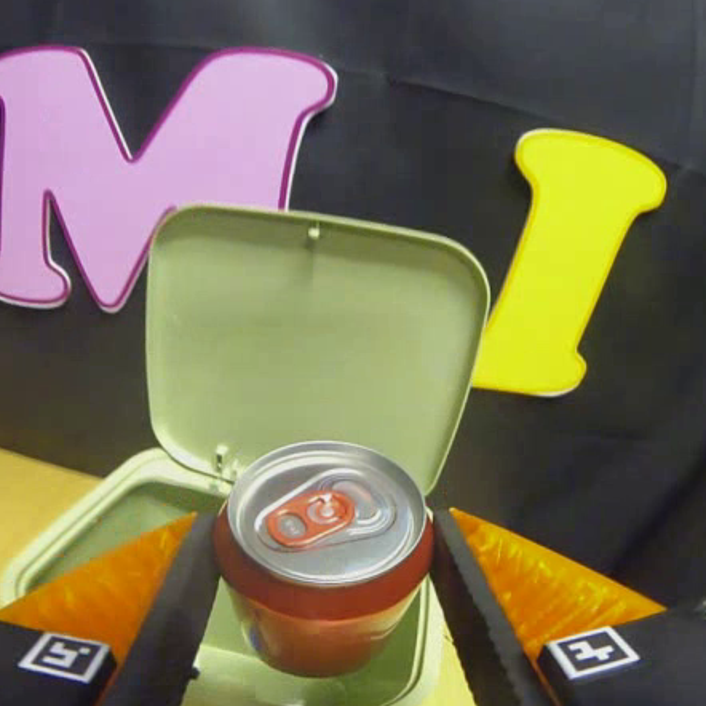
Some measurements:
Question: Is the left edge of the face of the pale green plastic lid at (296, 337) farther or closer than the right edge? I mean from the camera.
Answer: farther

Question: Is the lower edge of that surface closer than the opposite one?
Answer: nope

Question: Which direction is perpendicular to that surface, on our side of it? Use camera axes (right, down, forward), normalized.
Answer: [-0.16, 0.36, -0.92]

